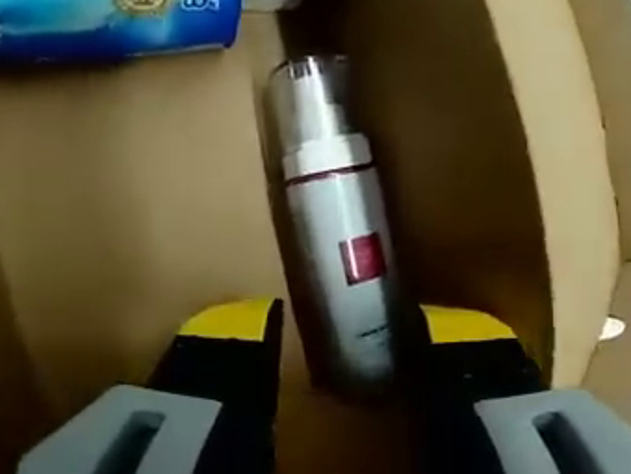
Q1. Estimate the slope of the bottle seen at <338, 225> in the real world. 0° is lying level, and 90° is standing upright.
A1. 4°.

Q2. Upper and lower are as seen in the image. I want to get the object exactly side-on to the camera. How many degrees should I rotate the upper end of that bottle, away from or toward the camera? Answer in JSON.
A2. {"turn": "away", "degrees": 4}

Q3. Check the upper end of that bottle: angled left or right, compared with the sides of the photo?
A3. Left.

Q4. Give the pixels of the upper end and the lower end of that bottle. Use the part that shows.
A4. <301, 58> and <378, 389>

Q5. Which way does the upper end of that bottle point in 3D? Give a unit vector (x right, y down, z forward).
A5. x=-0.22, y=-0.97, z=-0.07

